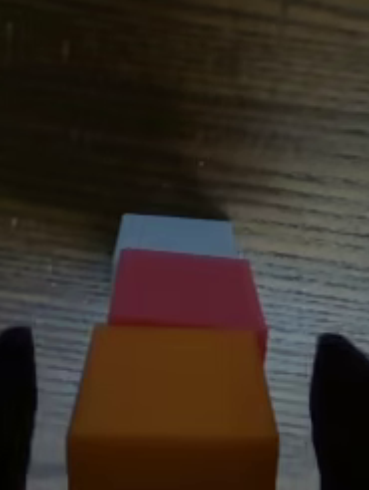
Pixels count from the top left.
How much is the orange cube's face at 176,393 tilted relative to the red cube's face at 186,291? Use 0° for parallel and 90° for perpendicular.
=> 5°.
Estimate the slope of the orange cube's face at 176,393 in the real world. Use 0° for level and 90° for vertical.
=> 84°.
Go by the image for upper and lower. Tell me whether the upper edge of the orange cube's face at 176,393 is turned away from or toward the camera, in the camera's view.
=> Away.
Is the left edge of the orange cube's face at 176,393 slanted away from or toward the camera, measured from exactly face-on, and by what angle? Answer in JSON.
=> {"direction": "toward", "degrees": 5}
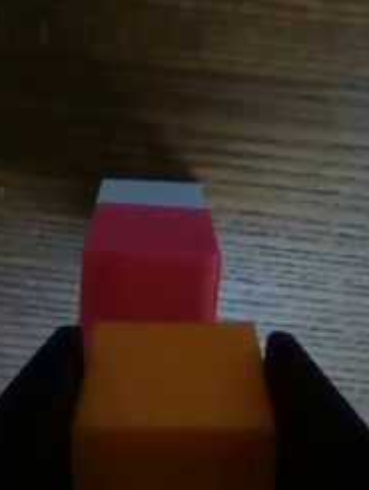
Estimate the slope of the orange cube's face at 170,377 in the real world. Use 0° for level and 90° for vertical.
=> 75°.
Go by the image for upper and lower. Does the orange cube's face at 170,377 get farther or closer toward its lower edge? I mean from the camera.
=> Closer.
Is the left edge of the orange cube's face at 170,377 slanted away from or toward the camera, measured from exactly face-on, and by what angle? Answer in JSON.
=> {"direction": "toward", "degrees": 2}
